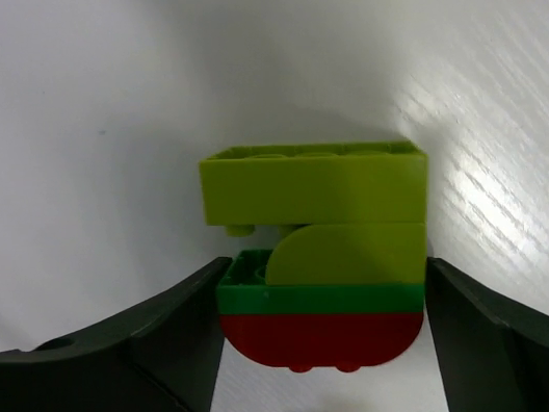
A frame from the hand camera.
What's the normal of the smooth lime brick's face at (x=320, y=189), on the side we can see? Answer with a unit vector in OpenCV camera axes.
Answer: x=-0.20, y=0.26, z=-0.94
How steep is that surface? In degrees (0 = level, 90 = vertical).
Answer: 1 degree.
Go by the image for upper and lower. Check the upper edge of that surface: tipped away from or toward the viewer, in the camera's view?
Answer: Toward the viewer.
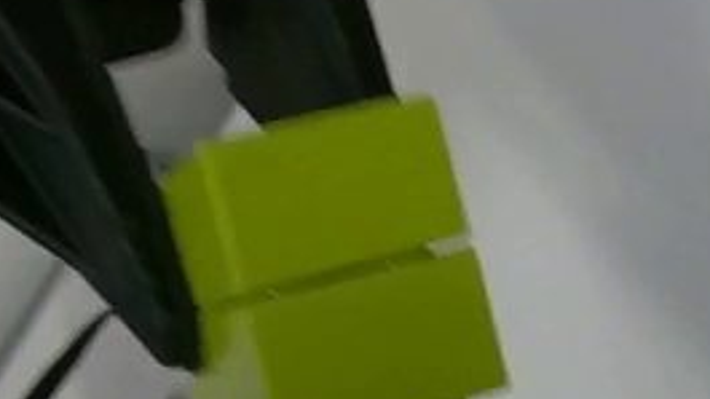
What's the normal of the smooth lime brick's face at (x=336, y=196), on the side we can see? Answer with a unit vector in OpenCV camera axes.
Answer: x=0.30, y=-0.12, z=-0.95
